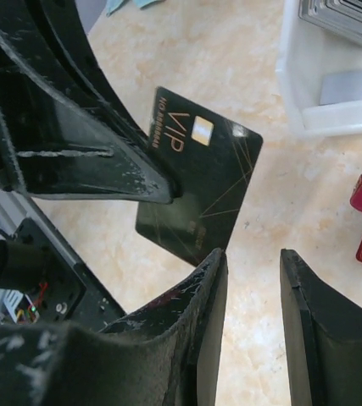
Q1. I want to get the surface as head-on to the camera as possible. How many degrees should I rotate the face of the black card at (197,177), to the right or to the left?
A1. turn it right by 31 deg

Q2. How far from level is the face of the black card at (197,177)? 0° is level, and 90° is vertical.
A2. 39 deg

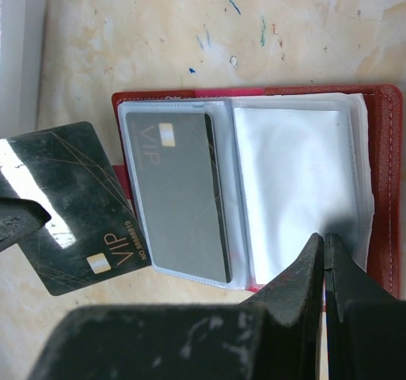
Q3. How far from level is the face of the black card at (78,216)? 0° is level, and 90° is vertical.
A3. 45 deg

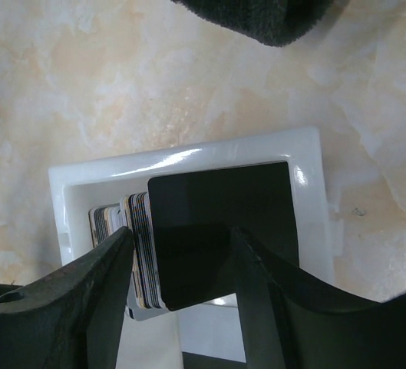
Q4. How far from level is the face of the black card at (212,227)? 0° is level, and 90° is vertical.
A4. 38 deg

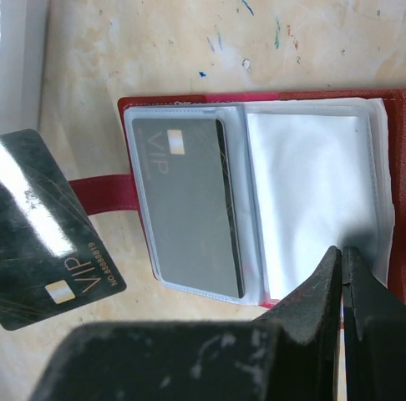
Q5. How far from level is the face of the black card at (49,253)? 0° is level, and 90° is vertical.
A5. 51 deg

